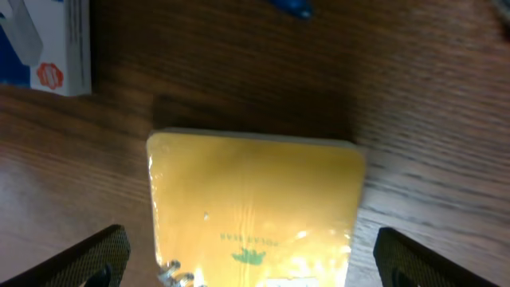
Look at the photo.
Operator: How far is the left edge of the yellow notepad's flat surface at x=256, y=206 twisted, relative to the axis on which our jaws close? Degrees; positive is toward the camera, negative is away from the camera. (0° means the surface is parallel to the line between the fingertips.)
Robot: -5
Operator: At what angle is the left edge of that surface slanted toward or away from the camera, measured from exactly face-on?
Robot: 5° away from the camera
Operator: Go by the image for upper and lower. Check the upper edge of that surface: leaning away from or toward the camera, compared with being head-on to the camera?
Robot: toward the camera
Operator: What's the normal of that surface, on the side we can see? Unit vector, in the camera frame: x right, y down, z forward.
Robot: (-0.09, 0.29, -0.95)
